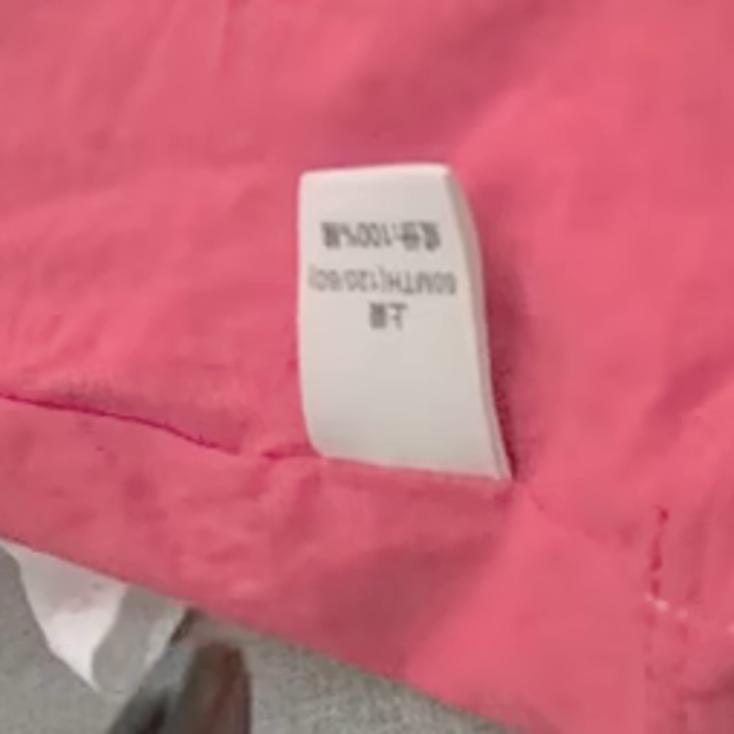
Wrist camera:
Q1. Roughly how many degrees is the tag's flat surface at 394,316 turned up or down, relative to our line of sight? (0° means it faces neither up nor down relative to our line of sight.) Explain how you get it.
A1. Normal (right, down, forward): (-0.62, 0.09, -0.78)
Result: down by 5 degrees

